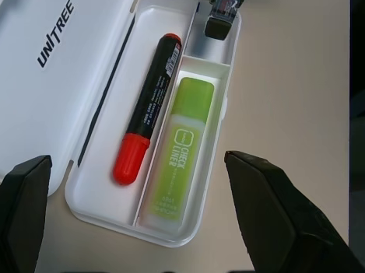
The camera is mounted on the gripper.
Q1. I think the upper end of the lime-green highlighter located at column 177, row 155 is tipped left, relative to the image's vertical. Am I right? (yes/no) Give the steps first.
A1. Ends: upper column 197, row 79; lower column 157, row 230
Result: no

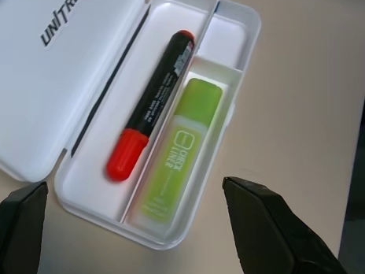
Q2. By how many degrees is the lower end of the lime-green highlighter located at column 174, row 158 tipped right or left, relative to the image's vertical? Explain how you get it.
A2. Ends: lower column 144, row 230; upper column 206, row 81
Result: 22 degrees left

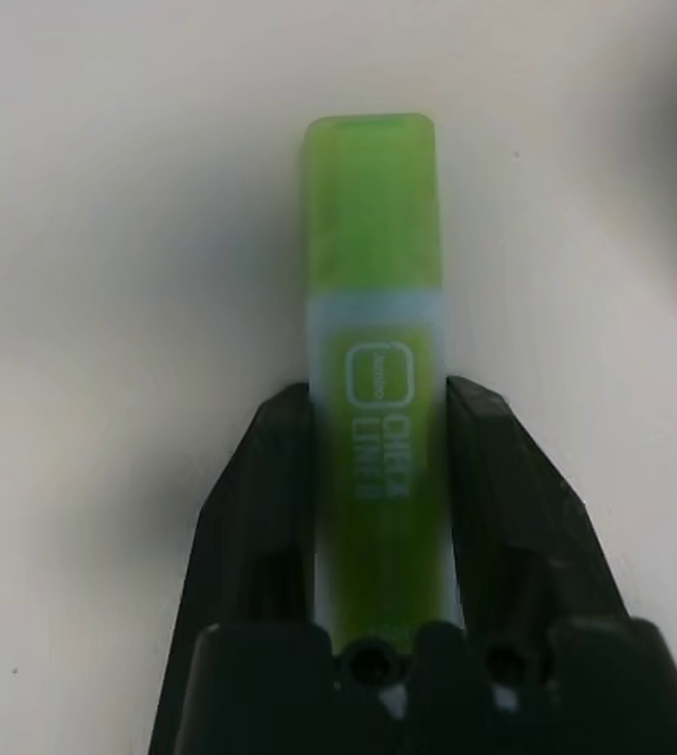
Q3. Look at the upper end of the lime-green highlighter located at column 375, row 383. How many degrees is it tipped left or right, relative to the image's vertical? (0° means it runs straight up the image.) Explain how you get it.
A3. Ends: upper column 368, row 116; lower column 382, row 651
Result: 1 degree left

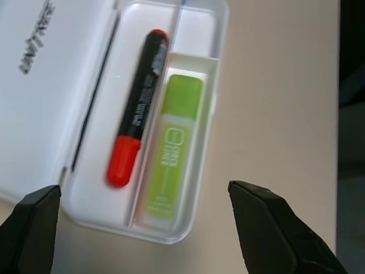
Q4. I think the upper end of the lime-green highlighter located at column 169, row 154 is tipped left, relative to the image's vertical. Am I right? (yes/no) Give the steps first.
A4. Ends: upper column 187, row 76; lower column 152, row 227
Result: no

